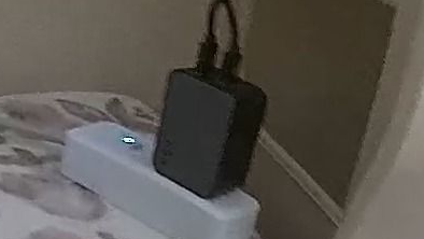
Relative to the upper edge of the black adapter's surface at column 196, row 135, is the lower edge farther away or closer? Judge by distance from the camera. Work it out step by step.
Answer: Normal (right, down, forward): [-0.46, 0.18, -0.87]
Result: Farther away.
